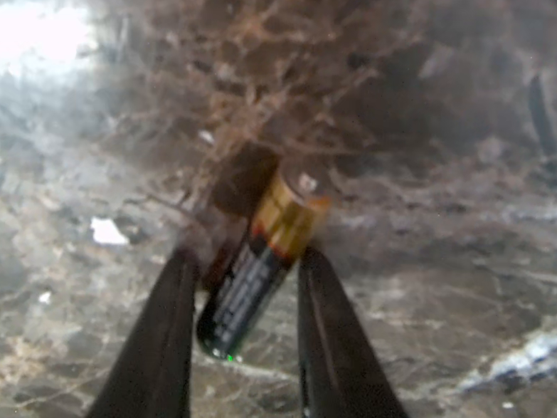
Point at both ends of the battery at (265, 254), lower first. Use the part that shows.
(206, 350) and (317, 169)

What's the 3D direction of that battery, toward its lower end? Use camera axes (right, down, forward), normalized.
(-0.46, 0.67, 0.58)

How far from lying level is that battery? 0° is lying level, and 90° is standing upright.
6 degrees

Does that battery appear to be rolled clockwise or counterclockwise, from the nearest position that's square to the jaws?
clockwise

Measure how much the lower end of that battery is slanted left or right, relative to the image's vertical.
31 degrees left

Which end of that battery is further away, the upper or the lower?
lower

